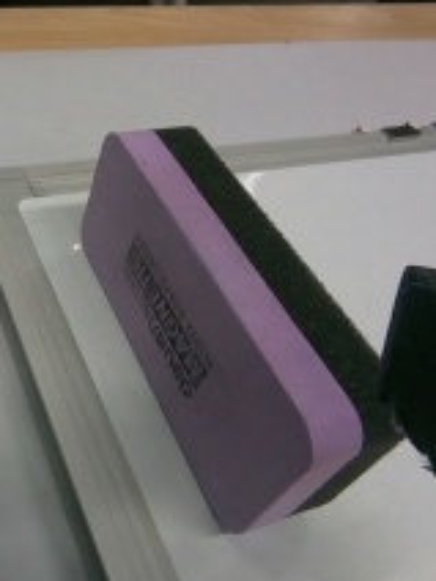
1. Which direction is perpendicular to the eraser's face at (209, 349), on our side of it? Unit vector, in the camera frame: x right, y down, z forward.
x=-0.80, y=0.15, z=-0.58
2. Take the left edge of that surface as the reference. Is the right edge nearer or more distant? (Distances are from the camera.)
nearer
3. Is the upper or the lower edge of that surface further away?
lower
